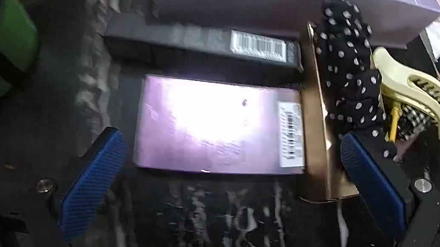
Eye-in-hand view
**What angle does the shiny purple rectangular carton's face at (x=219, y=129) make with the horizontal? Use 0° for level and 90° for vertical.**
2 degrees

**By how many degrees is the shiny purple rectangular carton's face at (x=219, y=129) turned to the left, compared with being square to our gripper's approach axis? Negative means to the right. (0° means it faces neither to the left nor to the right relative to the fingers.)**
-10

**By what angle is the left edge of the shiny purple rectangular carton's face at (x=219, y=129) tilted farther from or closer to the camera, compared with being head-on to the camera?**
closer by 6 degrees

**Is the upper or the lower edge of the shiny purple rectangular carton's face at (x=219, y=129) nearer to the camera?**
lower

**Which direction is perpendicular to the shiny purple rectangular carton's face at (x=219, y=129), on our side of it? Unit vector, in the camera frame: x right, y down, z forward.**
x=0.11, y=-0.17, z=-0.98

